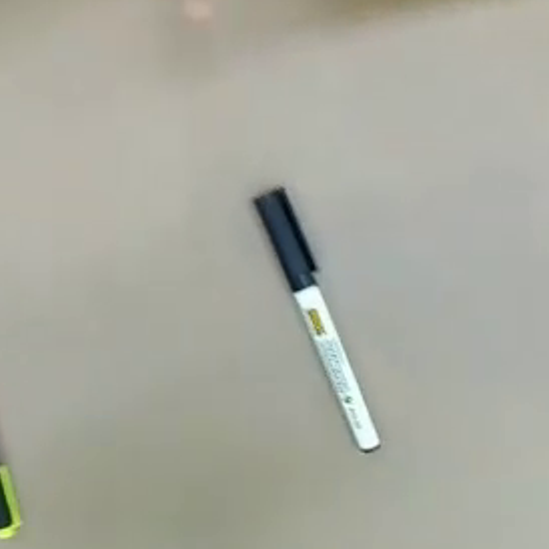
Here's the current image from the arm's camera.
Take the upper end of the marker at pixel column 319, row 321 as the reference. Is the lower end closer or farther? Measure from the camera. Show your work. Ends: lower column 370, row 451; upper column 265, row 193
Axis, upper to lower (right, down, forward): [0.38, 0.92, 0.12]
Result: farther
